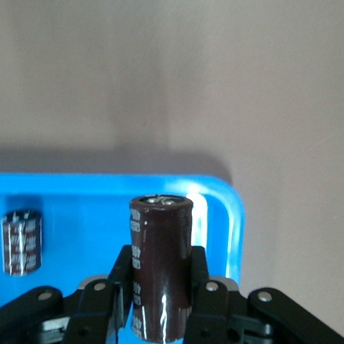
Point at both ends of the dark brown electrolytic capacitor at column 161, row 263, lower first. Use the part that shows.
column 159, row 343 and column 163, row 194
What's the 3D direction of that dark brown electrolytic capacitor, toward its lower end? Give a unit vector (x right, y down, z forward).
[-0.03, 0.99, 0.13]
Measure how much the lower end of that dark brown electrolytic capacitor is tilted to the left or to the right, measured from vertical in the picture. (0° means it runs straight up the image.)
2° left
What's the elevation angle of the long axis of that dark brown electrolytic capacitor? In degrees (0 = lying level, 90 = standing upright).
8°
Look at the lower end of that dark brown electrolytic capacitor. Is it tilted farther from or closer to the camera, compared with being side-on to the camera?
Farther
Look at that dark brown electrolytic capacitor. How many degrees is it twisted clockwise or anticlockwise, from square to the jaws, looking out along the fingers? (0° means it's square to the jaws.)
3° clockwise
